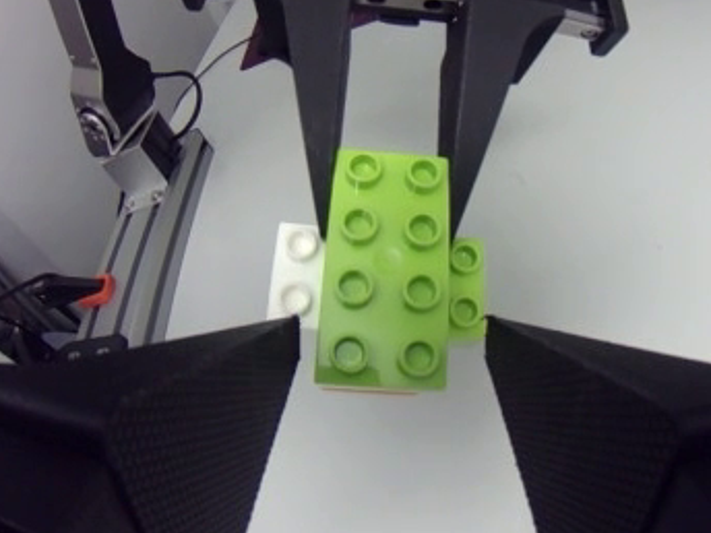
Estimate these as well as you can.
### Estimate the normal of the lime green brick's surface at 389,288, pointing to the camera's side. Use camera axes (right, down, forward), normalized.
[0.02, -0.29, -0.96]

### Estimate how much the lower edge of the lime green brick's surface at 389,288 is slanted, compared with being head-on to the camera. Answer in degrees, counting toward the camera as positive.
14

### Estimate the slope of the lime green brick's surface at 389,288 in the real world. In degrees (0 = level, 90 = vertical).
29°

